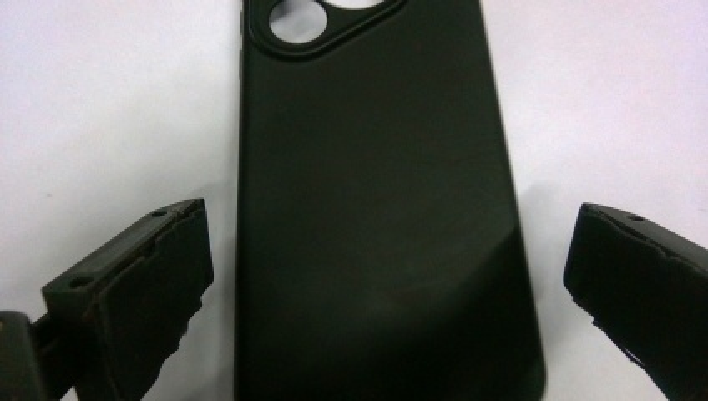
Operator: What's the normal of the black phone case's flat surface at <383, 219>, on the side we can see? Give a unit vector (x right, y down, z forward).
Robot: (0.04, -0.22, -0.97)
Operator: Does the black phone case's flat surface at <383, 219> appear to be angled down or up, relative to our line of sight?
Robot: Up.
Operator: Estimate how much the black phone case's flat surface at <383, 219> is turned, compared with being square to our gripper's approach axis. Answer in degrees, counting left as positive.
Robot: -3
